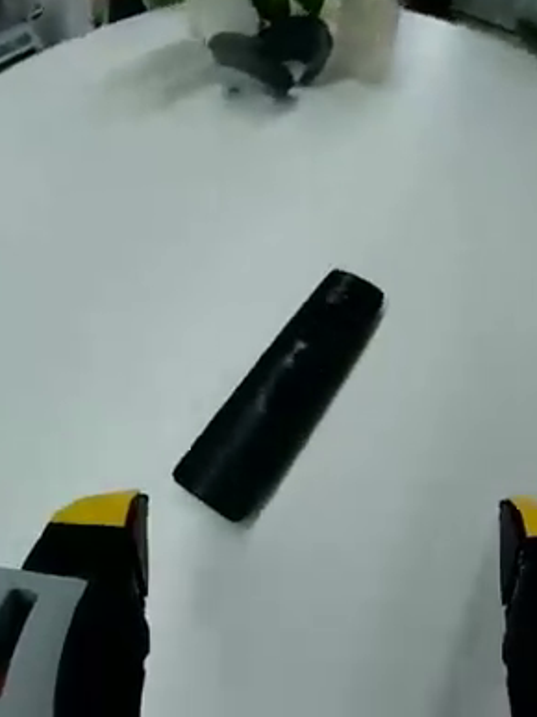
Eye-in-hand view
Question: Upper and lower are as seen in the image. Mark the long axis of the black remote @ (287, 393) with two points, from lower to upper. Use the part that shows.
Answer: (212, 508) and (363, 278)

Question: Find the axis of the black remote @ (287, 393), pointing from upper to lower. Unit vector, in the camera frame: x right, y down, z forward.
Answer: (-0.54, 0.74, -0.40)

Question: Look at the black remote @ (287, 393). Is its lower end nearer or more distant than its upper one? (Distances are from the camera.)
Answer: Nearer

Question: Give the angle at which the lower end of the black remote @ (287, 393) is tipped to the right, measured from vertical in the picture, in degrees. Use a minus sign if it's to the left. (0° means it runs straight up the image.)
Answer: -33

